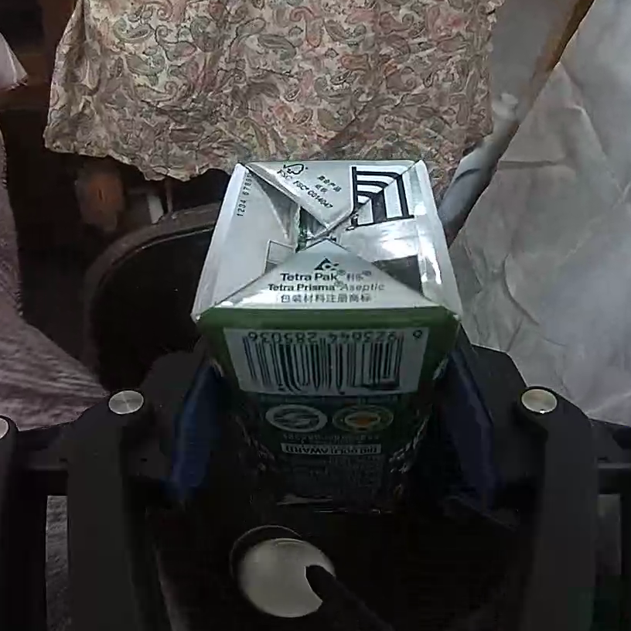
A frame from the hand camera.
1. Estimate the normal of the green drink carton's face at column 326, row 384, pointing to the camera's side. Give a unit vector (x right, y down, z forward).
(-0.04, 0.71, -0.70)
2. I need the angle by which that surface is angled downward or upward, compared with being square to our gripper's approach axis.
15 degrees downward
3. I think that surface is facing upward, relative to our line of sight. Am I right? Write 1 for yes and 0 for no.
0
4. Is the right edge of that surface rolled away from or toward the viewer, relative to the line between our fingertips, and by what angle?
1 degree toward the viewer
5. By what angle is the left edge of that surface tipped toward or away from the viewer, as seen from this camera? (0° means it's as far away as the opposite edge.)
2 degrees away from the viewer
